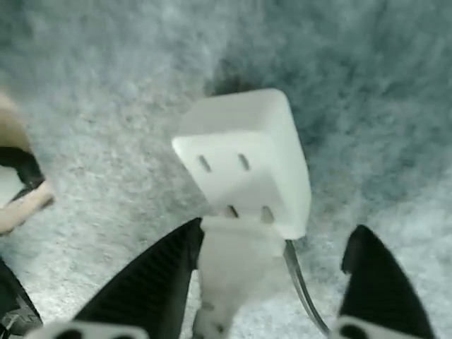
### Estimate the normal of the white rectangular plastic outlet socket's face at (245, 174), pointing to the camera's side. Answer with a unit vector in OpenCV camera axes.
[-0.31, 0.74, -0.60]

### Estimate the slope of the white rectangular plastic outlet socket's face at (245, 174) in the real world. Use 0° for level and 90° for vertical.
16 deg

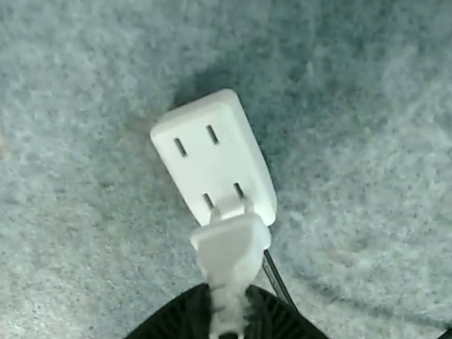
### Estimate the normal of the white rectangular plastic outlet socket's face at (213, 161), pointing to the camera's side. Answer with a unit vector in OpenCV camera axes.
[-0.09, 0.38, -0.92]

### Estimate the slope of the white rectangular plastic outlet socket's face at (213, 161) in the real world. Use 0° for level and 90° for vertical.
2 deg

